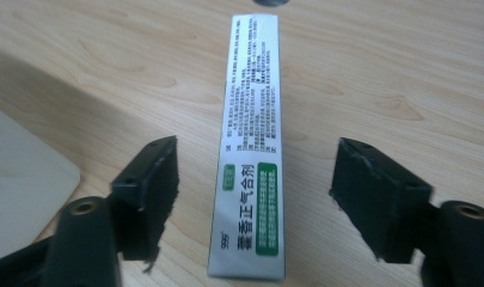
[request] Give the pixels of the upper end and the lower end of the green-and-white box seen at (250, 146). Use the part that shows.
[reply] (255, 14) and (244, 278)
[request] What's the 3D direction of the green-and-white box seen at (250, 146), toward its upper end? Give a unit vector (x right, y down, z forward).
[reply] x=0.05, y=-0.89, z=0.46
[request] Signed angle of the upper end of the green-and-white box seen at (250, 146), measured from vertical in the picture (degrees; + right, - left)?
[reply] 2
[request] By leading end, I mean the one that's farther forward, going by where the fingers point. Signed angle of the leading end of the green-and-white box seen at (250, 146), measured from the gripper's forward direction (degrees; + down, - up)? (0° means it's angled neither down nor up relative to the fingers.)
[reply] -45
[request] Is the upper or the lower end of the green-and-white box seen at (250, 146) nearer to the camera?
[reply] lower
